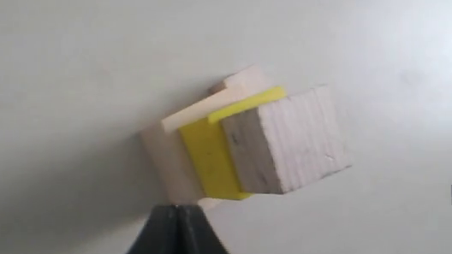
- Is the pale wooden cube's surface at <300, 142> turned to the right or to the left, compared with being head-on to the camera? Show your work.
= Normal (right, down, forward): x=0.40, y=-0.14, z=-0.91
Result: to the right
